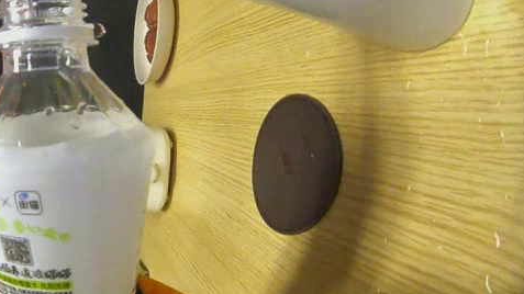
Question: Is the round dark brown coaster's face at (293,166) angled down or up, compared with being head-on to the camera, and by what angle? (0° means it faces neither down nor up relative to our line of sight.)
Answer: up by 7°

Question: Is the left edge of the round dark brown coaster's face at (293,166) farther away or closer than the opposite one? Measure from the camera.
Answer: farther away

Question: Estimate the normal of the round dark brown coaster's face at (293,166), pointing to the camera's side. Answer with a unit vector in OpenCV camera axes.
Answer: x=-0.85, y=-0.10, z=-0.52

